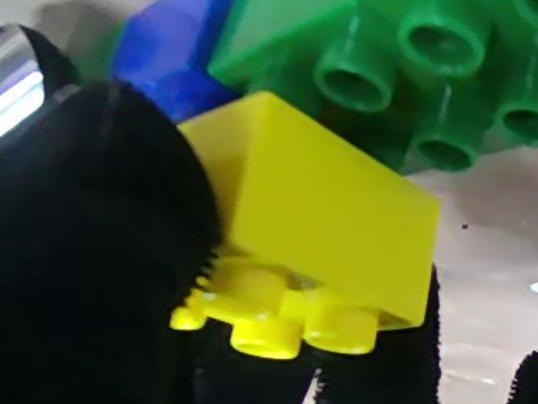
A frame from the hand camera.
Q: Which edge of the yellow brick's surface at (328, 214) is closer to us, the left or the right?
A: The left edge.
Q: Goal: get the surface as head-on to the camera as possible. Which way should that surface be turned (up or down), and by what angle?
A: Turn it down by 12 degrees.
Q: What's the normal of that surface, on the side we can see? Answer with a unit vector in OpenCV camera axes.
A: [0.54, -0.17, -0.82]
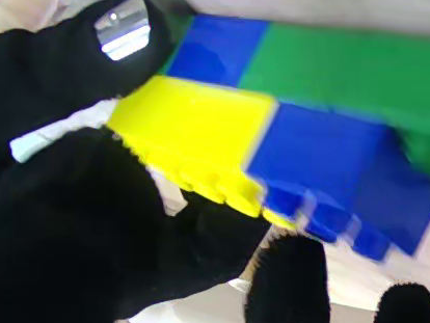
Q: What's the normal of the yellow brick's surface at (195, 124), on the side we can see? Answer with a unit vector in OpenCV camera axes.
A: [-0.68, -0.47, -0.56]
